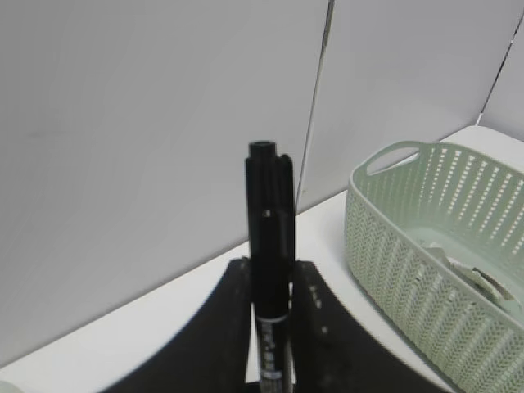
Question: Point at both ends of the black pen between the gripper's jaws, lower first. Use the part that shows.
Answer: (273,392) and (269,141)

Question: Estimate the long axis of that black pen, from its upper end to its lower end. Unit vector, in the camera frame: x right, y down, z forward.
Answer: (0.02, 0.97, 0.25)

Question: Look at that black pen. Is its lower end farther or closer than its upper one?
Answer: Farther.

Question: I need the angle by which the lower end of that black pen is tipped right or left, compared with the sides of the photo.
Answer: Right by 1 degree.

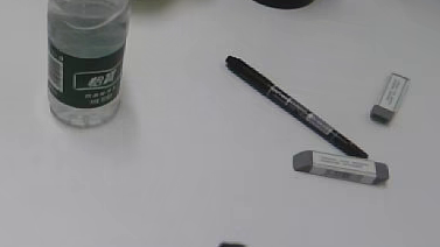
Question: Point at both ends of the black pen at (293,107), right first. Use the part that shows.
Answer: (365,159) and (226,58)

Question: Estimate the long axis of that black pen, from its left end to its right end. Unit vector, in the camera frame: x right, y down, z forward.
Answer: (0.72, 0.61, -0.34)

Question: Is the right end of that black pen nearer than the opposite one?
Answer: Yes.

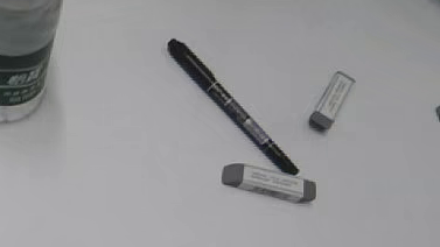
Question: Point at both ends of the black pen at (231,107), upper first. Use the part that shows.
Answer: (170,40) and (294,175)

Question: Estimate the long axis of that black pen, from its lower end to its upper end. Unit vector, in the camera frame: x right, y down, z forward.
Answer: (-0.66, -0.74, 0.16)

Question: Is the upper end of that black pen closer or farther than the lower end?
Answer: Farther.

